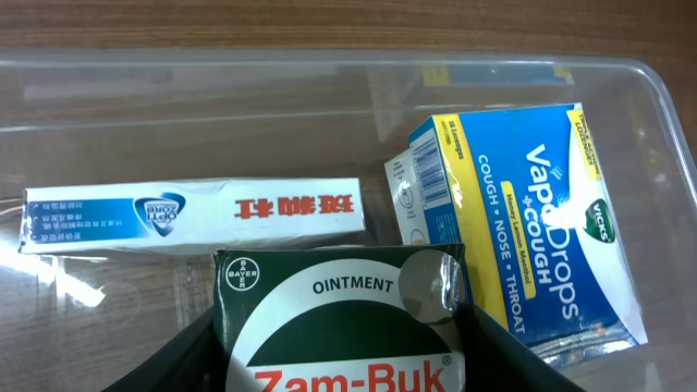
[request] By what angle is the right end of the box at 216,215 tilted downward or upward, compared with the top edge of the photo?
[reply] Upward by 2 degrees
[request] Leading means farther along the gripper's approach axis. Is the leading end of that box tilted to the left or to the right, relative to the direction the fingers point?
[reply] To the right
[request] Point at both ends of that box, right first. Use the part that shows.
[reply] 362,209 and 19,223
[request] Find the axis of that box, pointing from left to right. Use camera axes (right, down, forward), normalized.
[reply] (0.95, -0.03, 0.31)
